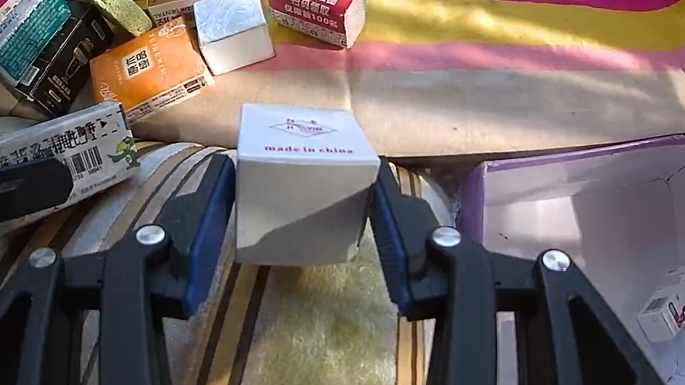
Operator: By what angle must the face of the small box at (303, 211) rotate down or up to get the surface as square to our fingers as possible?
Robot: turn it up by 2°
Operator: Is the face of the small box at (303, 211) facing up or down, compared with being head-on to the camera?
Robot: down
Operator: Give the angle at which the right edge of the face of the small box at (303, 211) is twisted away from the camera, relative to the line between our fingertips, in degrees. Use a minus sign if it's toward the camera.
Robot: 5
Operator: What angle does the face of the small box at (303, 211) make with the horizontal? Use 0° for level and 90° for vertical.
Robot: 53°
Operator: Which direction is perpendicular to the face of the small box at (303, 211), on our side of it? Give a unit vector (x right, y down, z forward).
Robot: [0.18, 0.58, -0.79]
